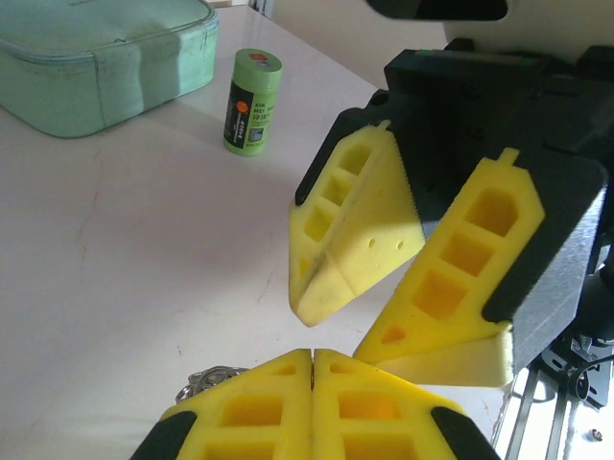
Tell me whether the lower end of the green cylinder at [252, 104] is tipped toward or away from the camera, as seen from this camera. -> Away
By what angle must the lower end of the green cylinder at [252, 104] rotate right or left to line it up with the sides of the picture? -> Turn it right by 12°
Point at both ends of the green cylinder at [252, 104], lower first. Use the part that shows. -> [241, 154] and [263, 51]
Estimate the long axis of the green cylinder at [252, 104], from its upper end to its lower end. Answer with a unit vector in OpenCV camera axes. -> (-0.29, 0.67, 0.68)
